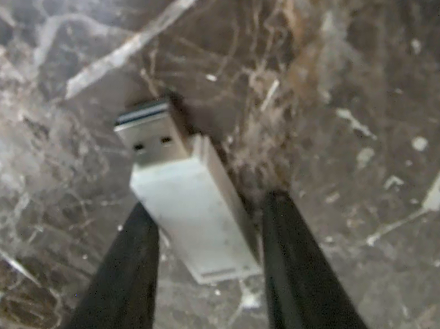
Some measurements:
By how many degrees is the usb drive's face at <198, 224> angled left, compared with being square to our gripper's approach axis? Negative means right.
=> 1
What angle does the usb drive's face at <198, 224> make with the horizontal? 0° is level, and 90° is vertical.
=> 3 deg.
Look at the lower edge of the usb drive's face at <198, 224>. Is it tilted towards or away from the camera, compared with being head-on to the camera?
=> Away.
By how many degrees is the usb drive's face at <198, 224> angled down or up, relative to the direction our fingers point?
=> 0 deg.
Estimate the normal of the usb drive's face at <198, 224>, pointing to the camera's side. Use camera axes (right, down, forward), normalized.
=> x=-0.02, y=0.75, z=-0.66
